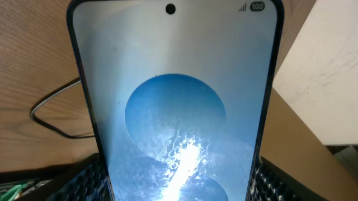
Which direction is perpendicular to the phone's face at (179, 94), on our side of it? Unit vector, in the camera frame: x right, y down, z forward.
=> x=-0.04, y=0.37, z=-0.93
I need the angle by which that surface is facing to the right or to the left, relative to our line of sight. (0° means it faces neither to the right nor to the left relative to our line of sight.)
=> Left by 2 deg.
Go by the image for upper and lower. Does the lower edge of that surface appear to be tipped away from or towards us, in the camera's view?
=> Away.
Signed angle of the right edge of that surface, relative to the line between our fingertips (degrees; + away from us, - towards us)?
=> -2
